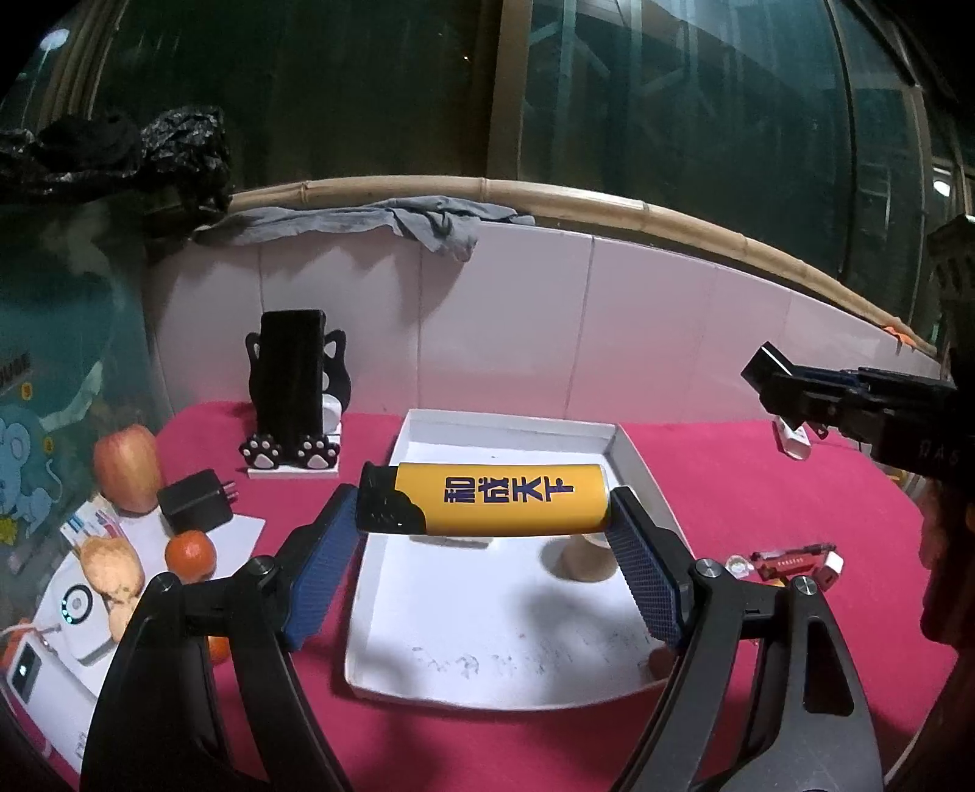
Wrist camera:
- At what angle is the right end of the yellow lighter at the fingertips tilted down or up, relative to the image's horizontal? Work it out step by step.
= Ends: right (607, 499); left (357, 496)
Result: Down by 1 degree
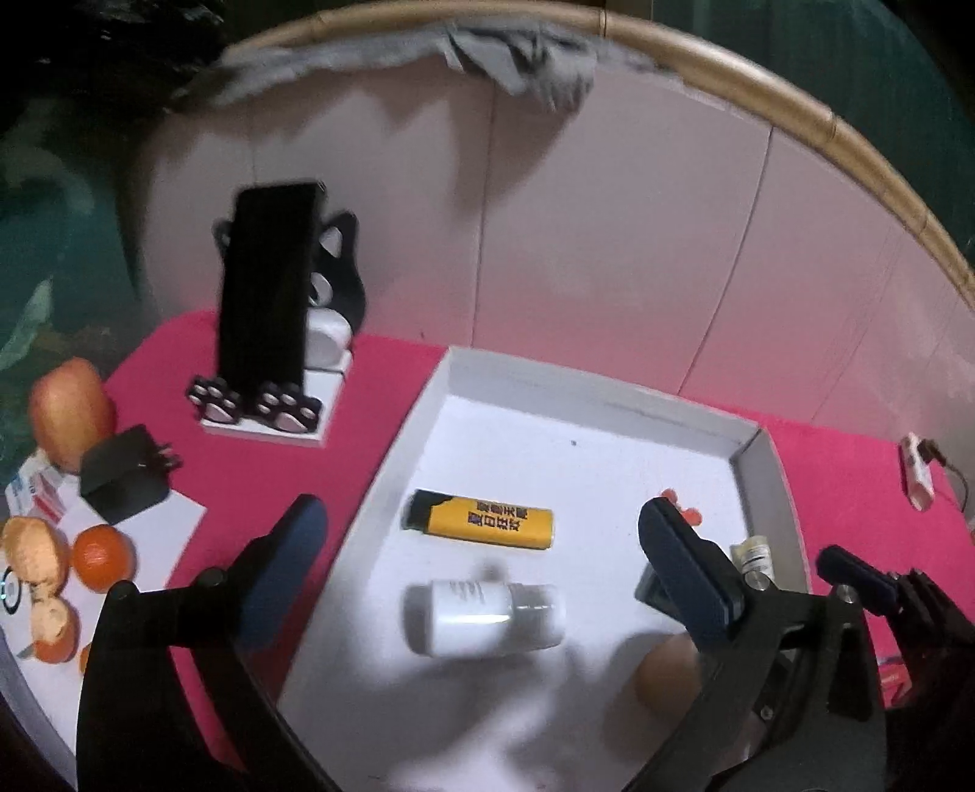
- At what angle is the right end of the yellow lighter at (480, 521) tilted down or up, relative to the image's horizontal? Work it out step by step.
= Ends: right (553, 531); left (408, 507)
Result: Down by 9 degrees
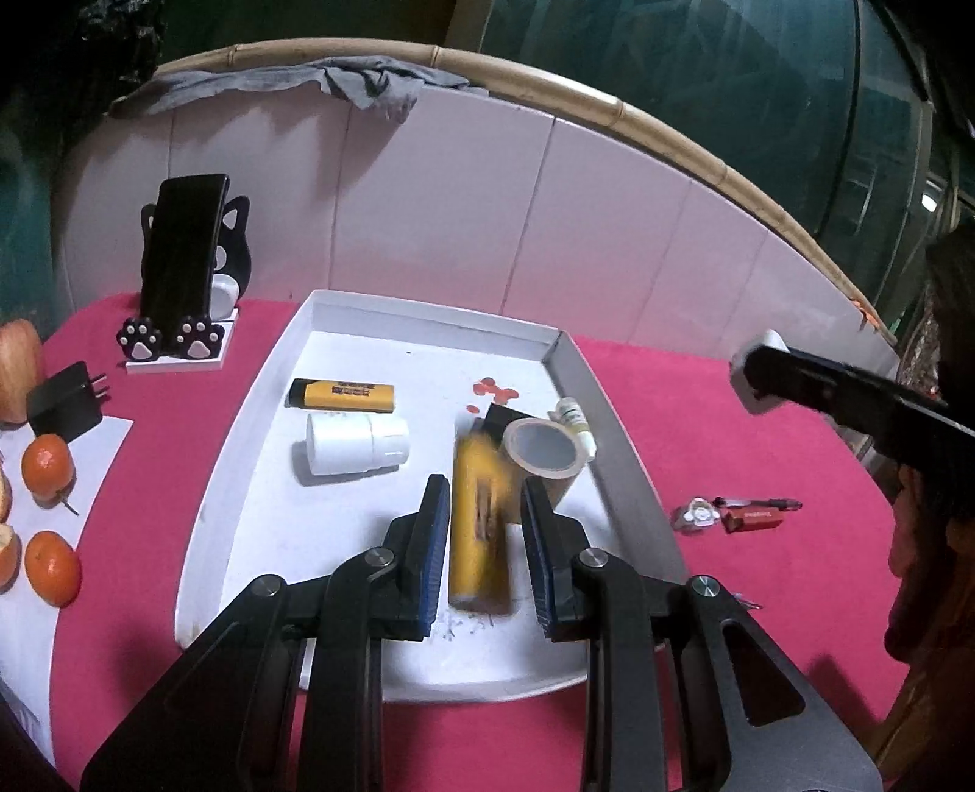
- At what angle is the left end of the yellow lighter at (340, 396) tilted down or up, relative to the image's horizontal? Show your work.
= Ends: left (286, 391); right (395, 401)
Result: Up by 5 degrees
